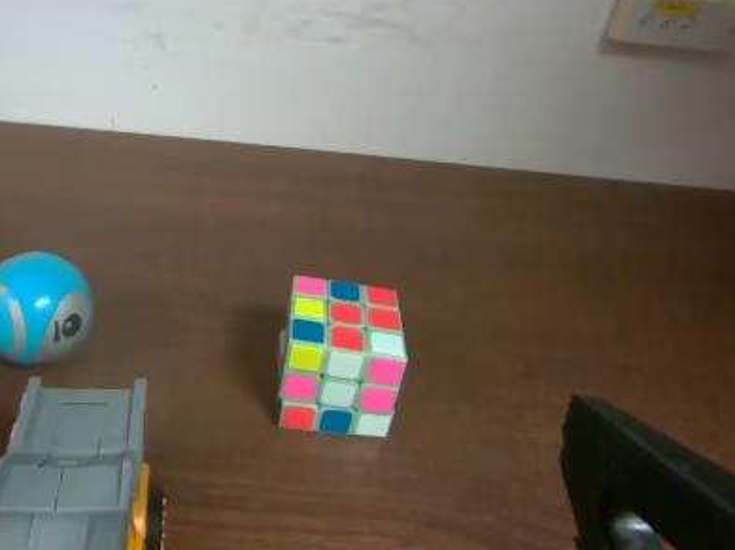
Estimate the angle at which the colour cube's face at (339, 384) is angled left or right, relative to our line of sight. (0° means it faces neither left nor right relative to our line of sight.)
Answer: Right by 3 degrees
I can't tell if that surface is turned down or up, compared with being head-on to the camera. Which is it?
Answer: Down
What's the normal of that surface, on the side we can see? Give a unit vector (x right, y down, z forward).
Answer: (0.09, 0.60, -0.80)
